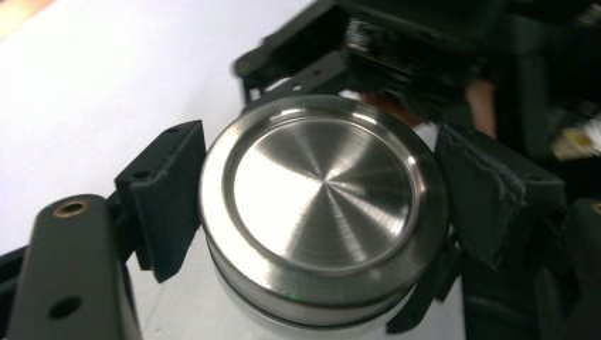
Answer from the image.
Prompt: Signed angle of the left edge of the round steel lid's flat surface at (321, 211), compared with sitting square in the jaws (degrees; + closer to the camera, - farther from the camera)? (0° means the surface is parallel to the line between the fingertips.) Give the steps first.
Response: Normal (right, down, forward): (0.06, -0.53, -0.85)
Line between the fingertips: (1.00, 0.00, 0.00)
Result: 3

